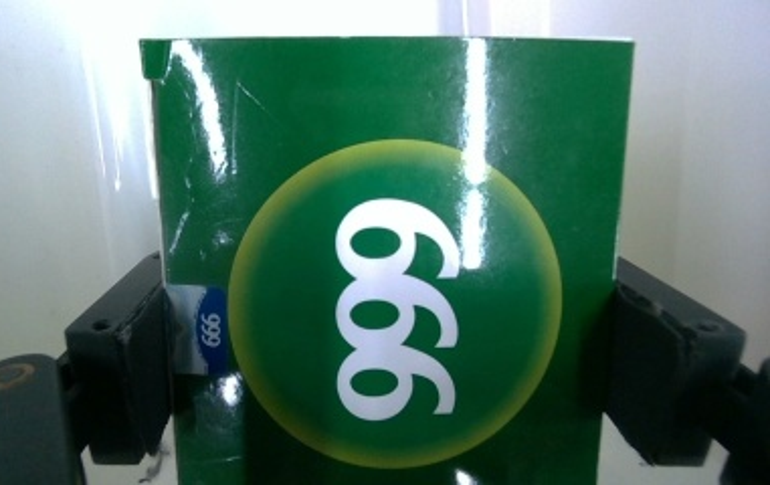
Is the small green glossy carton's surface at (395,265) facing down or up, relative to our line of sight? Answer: down
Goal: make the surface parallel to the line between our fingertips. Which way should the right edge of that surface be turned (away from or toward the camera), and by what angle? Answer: 0 degrees
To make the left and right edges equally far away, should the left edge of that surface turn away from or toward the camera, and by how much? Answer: turn it away from the camera by 8 degrees
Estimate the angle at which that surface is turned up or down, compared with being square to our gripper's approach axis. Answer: up by 11 degrees
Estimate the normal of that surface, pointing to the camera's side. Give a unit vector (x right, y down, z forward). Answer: [0.11, 0.12, -0.99]
